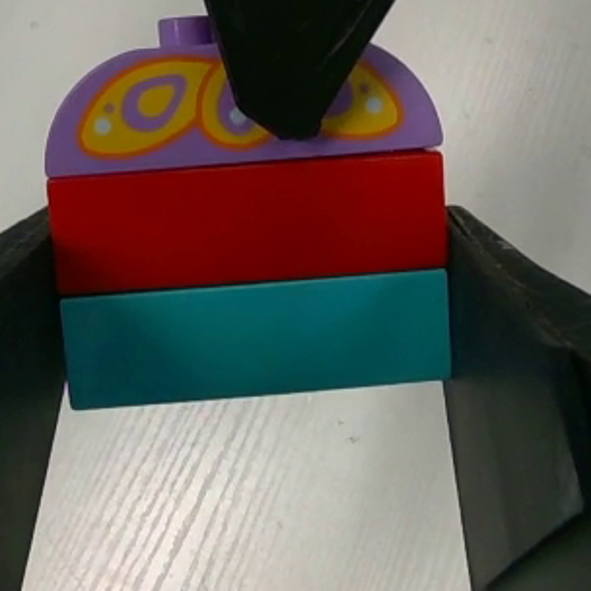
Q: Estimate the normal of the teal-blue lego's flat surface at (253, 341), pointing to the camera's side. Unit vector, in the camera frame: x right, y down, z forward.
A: x=0.03, y=0.34, z=-0.94
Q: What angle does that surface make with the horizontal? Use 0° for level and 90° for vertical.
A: 33°
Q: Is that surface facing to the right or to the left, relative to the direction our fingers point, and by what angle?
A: To the right by 2°
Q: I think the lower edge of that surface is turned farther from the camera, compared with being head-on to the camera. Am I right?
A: Yes
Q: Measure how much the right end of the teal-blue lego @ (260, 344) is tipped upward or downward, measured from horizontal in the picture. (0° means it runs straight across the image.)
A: Upward by 6°
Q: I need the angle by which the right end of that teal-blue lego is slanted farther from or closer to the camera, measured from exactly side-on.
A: Closer to the camera by 3°
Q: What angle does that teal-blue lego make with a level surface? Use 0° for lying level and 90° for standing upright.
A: 8°
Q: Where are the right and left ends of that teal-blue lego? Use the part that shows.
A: (453, 323) and (62, 364)
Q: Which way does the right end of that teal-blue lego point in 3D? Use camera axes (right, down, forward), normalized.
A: x=0.99, y=-0.10, z=0.00
